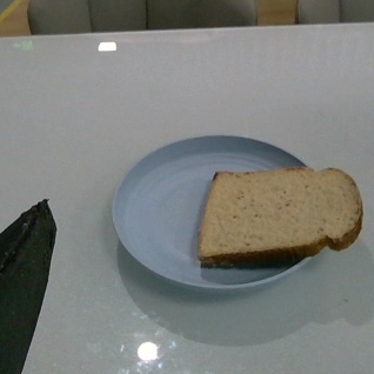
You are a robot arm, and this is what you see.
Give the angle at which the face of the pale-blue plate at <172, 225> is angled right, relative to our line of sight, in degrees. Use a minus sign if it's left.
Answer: 1
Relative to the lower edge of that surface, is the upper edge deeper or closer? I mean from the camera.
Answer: deeper
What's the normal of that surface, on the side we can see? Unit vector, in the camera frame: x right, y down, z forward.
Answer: x=0.03, y=-0.76, z=-0.65
